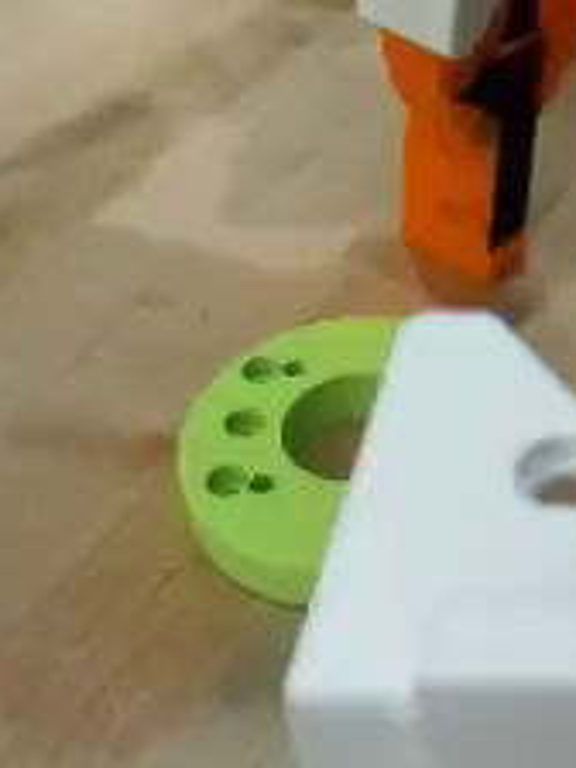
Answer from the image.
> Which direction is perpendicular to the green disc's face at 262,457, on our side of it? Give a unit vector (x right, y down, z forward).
(-0.09, -0.68, -0.73)
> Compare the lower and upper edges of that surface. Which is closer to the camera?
the lower edge
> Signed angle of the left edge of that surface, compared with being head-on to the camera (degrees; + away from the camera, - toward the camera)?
8
